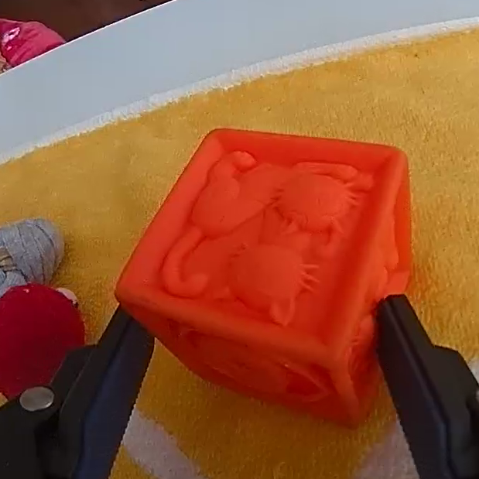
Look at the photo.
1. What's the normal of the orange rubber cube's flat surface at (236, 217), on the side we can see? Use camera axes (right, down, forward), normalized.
x=-0.24, y=-0.54, z=-0.81
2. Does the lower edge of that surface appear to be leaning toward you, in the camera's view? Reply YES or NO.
YES
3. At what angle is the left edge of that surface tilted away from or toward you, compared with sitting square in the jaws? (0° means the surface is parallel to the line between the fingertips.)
12 deg away
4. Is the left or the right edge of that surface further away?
left
